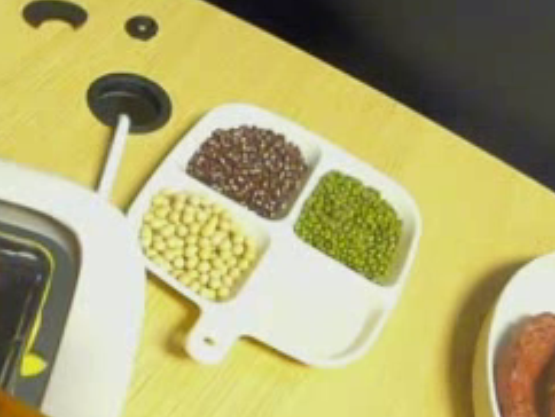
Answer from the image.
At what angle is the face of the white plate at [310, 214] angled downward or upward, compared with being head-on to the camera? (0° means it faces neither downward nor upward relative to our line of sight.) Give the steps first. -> Normal (right, down, forward): (0.38, -0.57, -0.73)
Result: 39 degrees upward.
